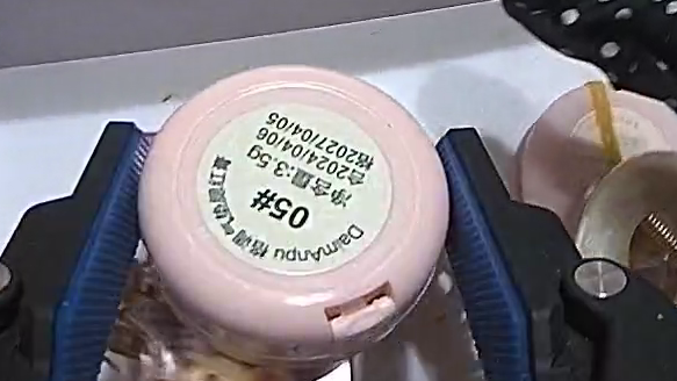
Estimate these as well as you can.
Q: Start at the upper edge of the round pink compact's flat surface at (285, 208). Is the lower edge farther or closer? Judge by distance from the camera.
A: Closer
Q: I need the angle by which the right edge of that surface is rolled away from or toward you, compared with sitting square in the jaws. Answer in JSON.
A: {"direction": "away", "degrees": 1}
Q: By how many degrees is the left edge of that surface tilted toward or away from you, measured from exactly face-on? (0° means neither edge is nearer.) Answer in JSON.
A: {"direction": "toward", "degrees": 2}
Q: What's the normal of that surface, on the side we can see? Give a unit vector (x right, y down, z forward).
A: x=0.10, y=-0.35, z=-0.93
